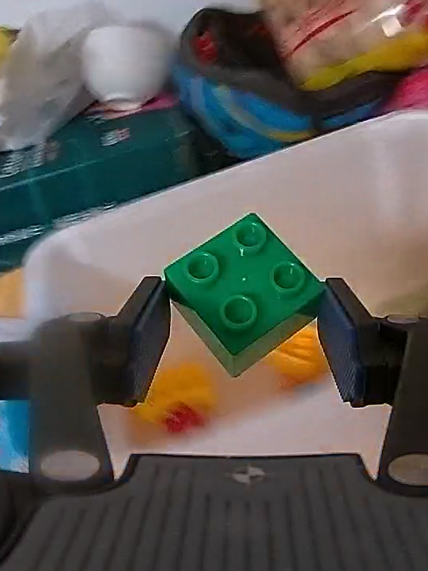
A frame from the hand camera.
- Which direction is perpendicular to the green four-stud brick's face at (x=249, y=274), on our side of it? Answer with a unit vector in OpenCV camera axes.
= x=-0.06, y=-0.37, z=-0.93
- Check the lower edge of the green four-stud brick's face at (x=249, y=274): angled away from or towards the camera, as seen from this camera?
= towards the camera
